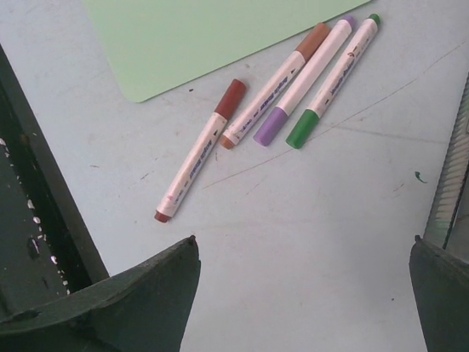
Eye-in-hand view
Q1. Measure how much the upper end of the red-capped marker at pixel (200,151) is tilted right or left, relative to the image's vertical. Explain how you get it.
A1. Ends: upper (242,82); lower (159,221)
Result: 31 degrees right.

